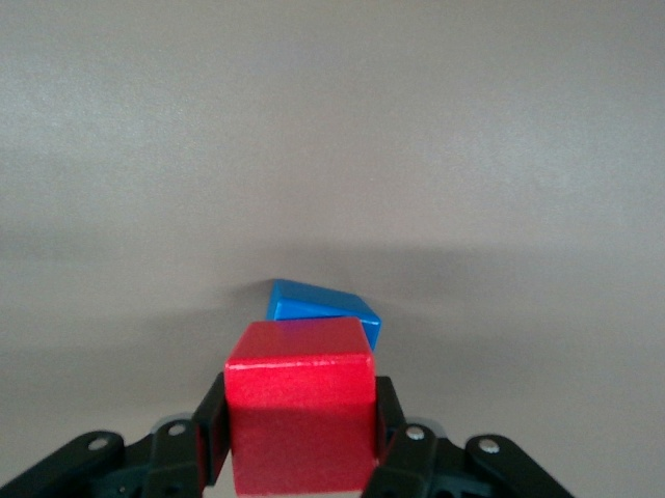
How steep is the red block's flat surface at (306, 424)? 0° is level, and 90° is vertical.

8 degrees

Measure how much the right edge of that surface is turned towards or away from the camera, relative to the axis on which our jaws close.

2 degrees away

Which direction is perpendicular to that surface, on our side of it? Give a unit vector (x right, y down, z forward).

x=0.03, y=0.04, z=-1.00

